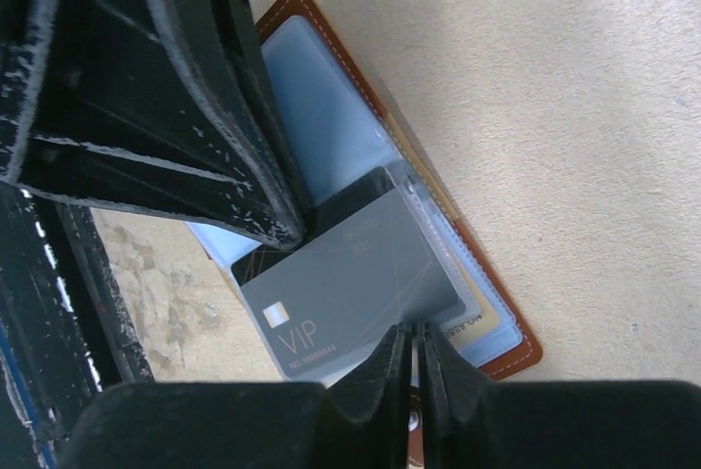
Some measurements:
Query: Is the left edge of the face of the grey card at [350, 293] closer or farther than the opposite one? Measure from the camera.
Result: farther
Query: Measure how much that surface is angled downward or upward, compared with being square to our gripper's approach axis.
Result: up by 36°
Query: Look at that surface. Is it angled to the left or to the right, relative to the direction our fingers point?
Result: left
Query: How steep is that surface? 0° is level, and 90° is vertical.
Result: 4°
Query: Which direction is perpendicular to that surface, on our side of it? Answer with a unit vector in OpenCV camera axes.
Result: x=-0.40, y=0.16, z=-0.90
